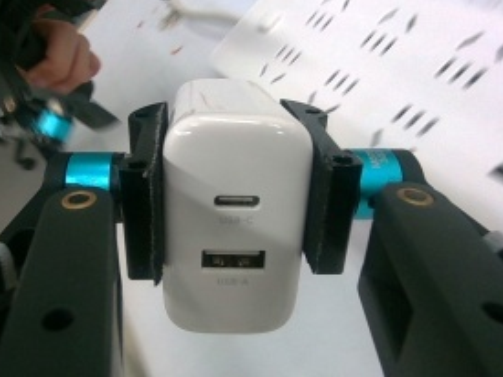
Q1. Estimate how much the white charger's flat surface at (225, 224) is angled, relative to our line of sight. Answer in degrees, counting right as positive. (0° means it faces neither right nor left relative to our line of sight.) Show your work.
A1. Normal (right, down, forward): x=0.09, y=0.36, z=-0.93
Result: 2

